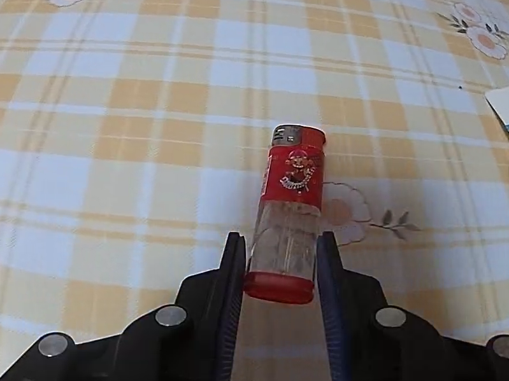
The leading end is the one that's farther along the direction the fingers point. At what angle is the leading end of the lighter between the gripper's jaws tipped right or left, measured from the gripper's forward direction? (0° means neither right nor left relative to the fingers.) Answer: right by 6 degrees
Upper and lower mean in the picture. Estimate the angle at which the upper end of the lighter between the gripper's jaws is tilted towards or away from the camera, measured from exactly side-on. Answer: away from the camera by 44 degrees
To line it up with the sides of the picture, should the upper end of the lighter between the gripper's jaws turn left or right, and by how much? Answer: turn it left by 5 degrees
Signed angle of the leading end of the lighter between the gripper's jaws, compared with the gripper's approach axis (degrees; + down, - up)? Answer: -23
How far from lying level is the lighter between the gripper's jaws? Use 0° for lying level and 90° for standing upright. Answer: 15 degrees
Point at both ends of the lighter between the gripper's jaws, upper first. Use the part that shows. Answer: (299,125) and (282,303)
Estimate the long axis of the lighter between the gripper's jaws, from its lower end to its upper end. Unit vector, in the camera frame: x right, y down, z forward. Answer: [0.14, -0.71, 0.69]
